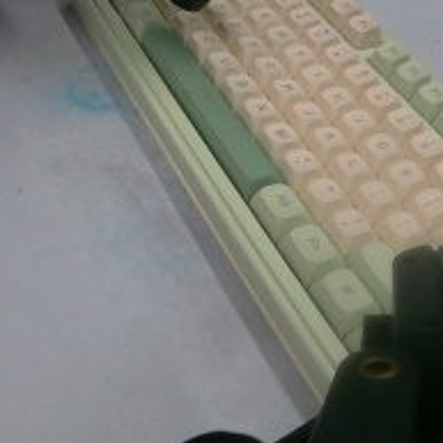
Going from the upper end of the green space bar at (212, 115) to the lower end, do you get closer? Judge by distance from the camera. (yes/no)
Yes.
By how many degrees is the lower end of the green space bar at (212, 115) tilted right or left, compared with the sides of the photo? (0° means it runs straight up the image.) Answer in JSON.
{"direction": "right", "degrees": 36}
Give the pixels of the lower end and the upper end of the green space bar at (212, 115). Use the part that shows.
(268, 190) and (148, 28)
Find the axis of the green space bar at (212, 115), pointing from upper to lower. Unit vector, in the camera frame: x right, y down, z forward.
x=0.42, y=0.67, z=-0.62
